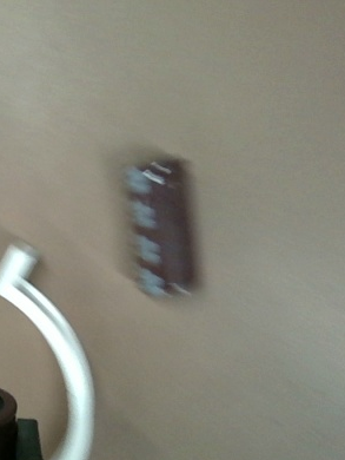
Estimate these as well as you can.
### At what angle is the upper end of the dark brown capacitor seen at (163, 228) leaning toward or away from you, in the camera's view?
Toward me by 1°.

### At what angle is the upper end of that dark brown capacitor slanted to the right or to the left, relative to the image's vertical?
To the left by 3°.

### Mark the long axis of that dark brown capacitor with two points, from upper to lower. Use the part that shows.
(159, 160) and (166, 295)

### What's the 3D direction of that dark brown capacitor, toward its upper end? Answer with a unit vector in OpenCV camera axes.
x=-0.07, y=-1.00, z=-0.02

